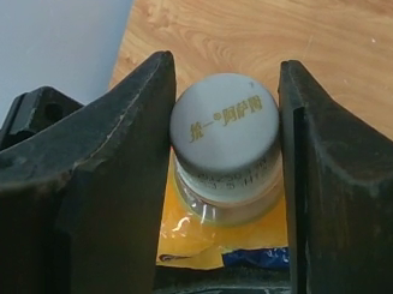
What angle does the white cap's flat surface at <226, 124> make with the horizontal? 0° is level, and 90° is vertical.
53°
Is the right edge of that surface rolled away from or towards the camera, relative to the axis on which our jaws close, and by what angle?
0°
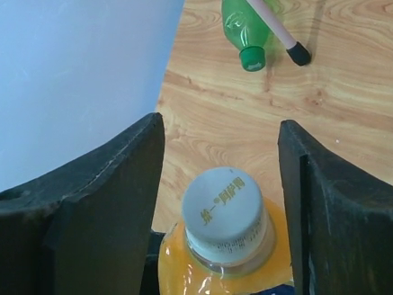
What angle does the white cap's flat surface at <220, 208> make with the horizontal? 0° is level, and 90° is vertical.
49°
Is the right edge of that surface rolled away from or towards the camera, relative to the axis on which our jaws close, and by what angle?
5° towards the camera
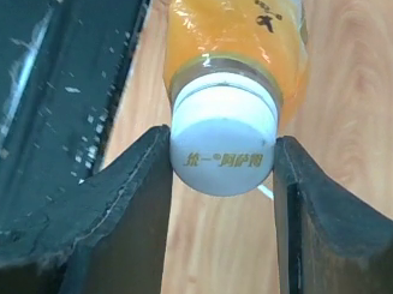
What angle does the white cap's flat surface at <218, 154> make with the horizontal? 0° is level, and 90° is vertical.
55°
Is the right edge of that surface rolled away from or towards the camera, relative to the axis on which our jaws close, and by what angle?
1° away from the camera
